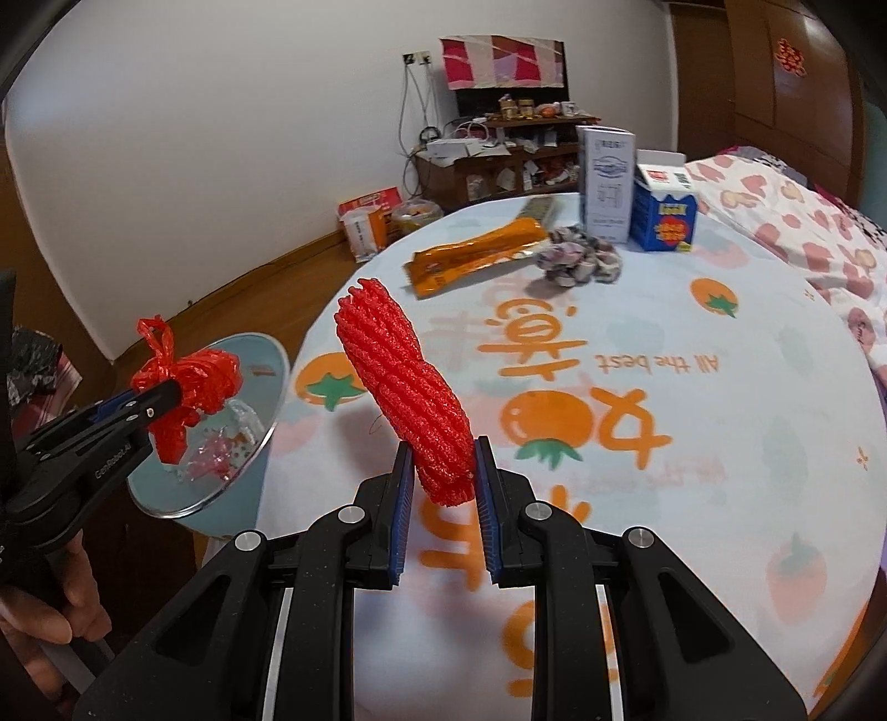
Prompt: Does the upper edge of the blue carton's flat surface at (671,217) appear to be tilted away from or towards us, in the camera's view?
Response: Towards.

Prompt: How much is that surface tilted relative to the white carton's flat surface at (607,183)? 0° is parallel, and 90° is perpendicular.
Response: 9°.

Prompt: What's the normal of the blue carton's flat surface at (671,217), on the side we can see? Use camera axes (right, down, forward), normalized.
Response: [0.04, 0.68, -0.73]

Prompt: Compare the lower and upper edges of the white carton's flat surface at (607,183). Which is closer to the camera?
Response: Upper.

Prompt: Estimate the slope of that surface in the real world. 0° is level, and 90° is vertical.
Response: 89°.

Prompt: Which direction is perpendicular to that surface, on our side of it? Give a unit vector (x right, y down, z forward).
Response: [-0.12, 0.70, -0.70]

